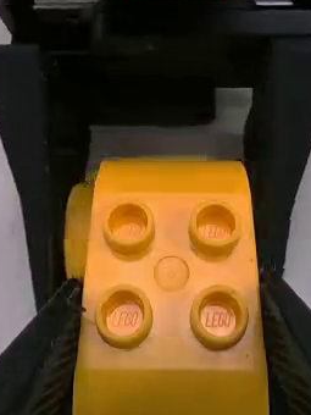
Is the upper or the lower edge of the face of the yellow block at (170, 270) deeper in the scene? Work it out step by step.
Normal (right, down, forward): [-0.05, -0.40, -0.92]
Result: The upper edge.
